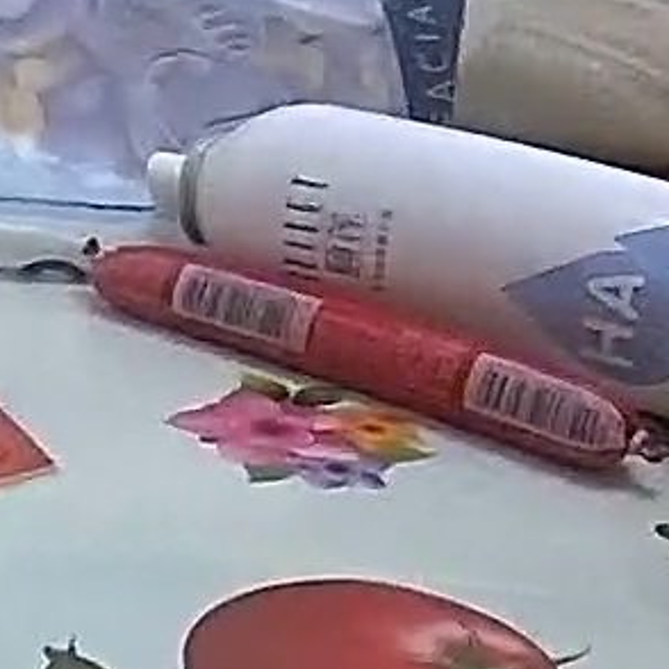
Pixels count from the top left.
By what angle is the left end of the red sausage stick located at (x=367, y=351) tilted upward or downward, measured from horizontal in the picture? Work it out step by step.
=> Ends: left (x=93, y=264); right (x=636, y=455)
Result: upward by 19°
